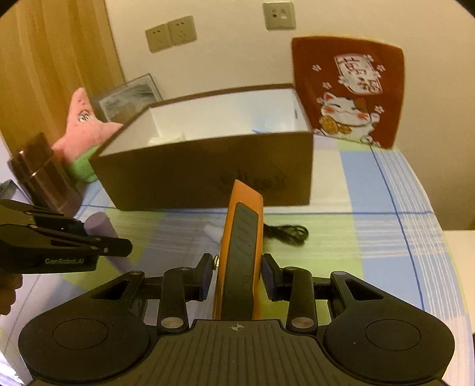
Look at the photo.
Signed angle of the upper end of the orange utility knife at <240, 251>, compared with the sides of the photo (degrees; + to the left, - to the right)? -5
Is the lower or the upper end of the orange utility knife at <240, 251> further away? upper
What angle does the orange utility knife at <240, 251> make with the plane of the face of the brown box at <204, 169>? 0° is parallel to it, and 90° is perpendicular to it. 81°
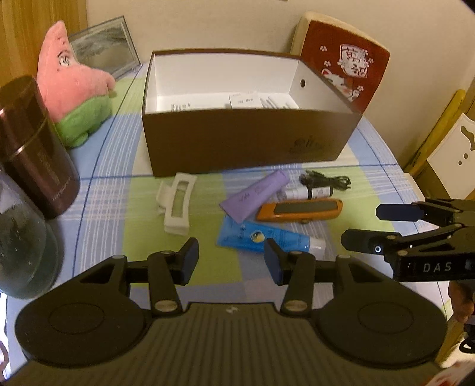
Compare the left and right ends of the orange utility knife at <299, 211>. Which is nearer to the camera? left
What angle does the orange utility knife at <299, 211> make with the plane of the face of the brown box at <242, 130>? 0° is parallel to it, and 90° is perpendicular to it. 7°
